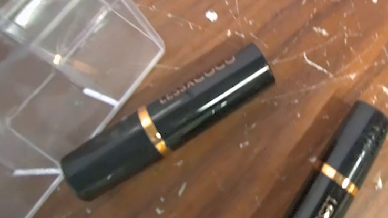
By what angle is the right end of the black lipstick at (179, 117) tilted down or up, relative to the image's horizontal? 31° up
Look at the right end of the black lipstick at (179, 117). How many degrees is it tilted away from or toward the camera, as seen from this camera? 5° toward the camera
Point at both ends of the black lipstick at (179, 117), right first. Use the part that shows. (268, 63) and (68, 184)
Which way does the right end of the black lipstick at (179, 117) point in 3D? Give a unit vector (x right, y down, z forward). (0.87, -0.50, -0.04)
